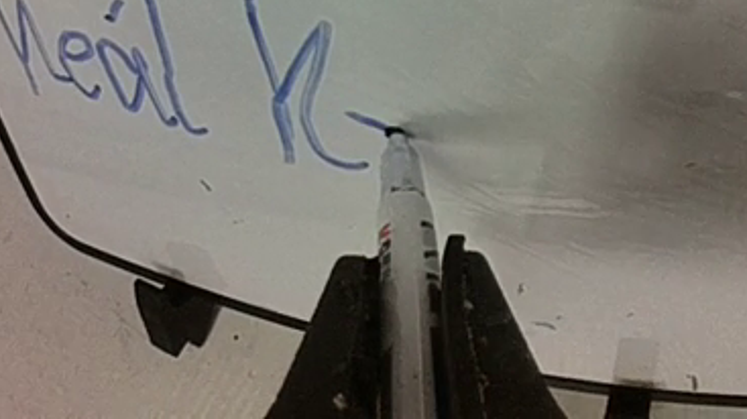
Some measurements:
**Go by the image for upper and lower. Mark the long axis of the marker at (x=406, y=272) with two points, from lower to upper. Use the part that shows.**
(x=415, y=418) and (x=398, y=126)

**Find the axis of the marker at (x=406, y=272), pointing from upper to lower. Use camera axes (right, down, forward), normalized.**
[-0.02, 0.41, -0.91]

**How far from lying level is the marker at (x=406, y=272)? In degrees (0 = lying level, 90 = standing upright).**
47°

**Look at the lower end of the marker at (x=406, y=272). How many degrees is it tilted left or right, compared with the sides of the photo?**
3° right

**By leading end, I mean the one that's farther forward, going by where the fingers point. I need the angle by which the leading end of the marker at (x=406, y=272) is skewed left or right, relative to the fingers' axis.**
2° left

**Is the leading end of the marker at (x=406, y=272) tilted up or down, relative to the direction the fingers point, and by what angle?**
24° down

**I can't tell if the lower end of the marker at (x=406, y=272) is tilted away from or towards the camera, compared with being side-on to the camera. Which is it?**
Towards the camera

